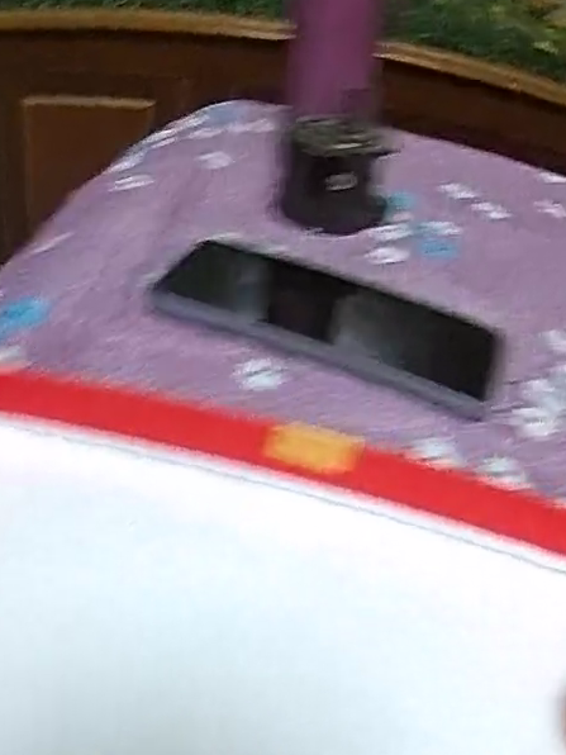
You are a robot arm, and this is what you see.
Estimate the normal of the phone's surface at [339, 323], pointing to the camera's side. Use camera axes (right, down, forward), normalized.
(0.14, -0.80, -0.58)
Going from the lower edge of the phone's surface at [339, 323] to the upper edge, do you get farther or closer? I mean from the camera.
Farther
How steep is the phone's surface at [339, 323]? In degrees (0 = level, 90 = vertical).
2°
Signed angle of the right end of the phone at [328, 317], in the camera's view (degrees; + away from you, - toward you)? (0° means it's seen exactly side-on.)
-13
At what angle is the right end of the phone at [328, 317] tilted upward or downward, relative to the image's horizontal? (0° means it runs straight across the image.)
Down by 20°
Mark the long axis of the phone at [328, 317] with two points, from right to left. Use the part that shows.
[494, 384] and [158, 263]
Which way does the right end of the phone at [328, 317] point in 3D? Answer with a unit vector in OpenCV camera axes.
(0.91, 0.33, -0.24)
